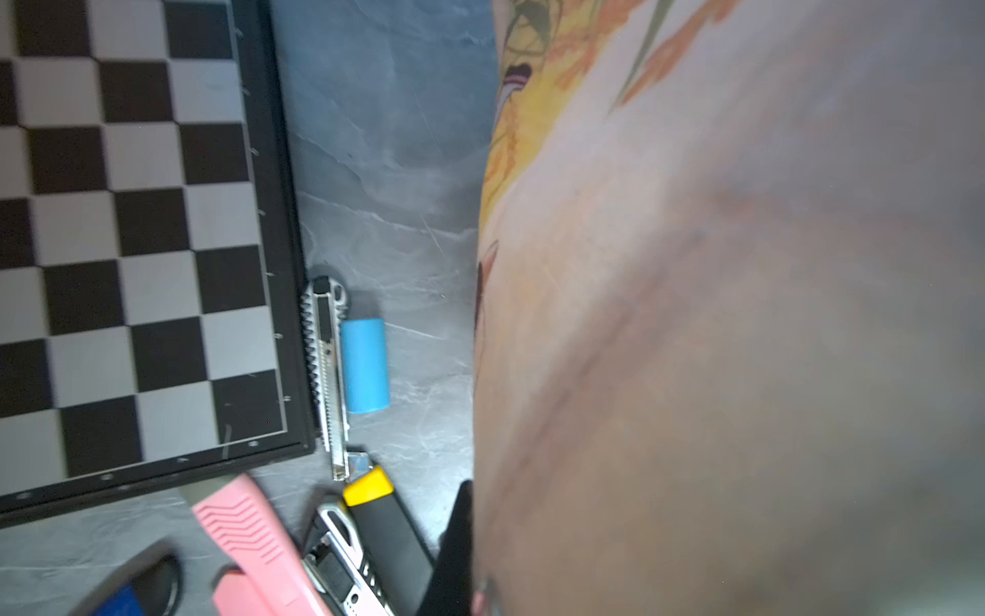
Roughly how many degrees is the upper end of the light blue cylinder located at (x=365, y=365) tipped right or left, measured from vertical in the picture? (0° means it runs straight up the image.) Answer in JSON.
{"direction": "left", "degrees": 4}
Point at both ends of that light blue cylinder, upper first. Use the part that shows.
(x=361, y=319) and (x=368, y=412)
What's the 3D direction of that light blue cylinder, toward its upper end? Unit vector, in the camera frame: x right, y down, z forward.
(-0.09, -1.00, 0.03)
